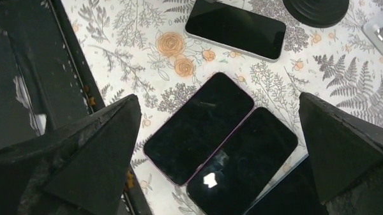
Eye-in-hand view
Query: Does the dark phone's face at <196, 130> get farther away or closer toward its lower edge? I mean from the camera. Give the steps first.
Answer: Normal (right, down, forward): [0.00, -0.23, -0.97]
Result: closer
